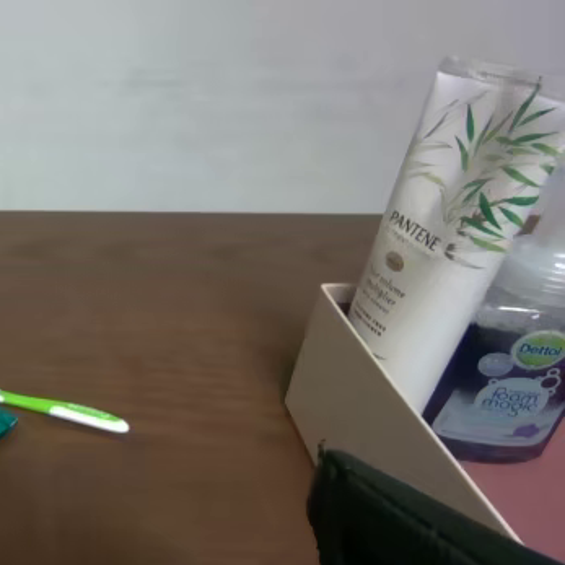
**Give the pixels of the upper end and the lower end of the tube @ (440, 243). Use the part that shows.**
(517, 61) and (376, 397)

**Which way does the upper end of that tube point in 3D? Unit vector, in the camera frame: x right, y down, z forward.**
[0.23, -0.90, -0.36]

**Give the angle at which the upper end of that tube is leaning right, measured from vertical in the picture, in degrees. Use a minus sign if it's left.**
23

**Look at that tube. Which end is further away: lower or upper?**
Lower.

